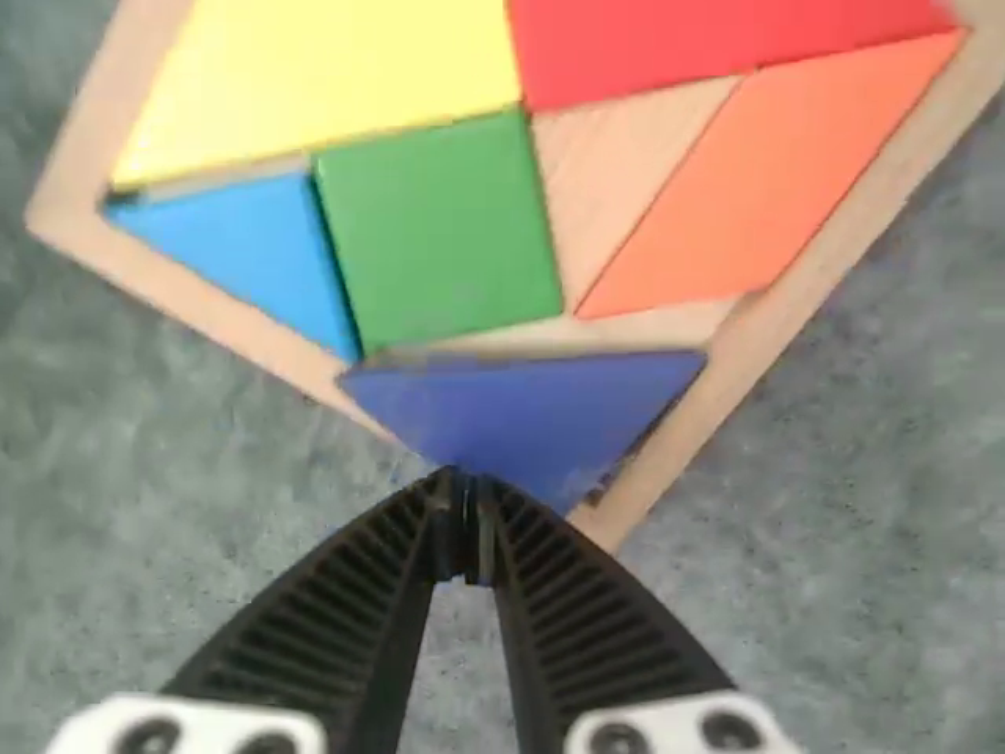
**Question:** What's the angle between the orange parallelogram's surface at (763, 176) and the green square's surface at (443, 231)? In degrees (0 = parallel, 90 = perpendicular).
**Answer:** 1°

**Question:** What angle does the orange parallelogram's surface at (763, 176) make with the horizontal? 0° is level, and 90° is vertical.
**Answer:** 1°

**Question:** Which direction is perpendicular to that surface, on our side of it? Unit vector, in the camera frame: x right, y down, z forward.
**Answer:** [0.02, 0.35, -0.94]

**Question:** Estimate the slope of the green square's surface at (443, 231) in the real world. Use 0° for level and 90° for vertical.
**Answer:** 2°

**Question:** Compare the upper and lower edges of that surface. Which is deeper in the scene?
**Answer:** lower

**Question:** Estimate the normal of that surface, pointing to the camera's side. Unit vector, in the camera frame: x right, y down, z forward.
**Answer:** [0.01, 0.37, -0.93]

